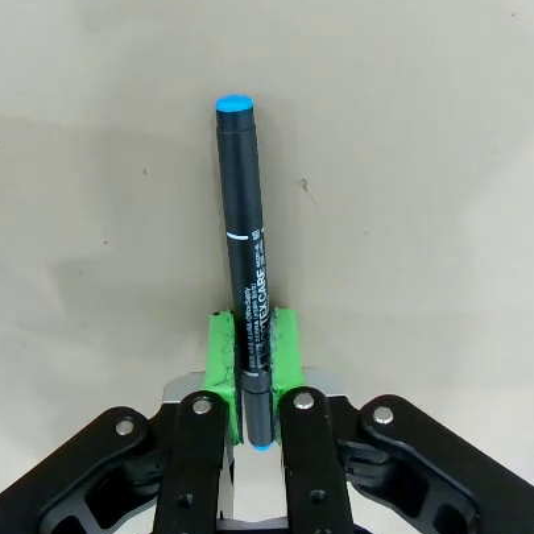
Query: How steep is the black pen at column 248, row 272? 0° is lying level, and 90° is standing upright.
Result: 14 degrees.
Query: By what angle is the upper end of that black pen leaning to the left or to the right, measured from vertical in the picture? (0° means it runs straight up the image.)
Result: Left by 4 degrees.
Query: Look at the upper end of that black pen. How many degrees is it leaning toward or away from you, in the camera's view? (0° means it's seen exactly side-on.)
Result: Toward by 24 degrees.
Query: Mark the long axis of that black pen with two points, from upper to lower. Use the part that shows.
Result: column 234, row 95 and column 262, row 449
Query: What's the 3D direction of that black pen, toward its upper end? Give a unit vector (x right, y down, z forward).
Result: [-0.06, -0.94, -0.35]
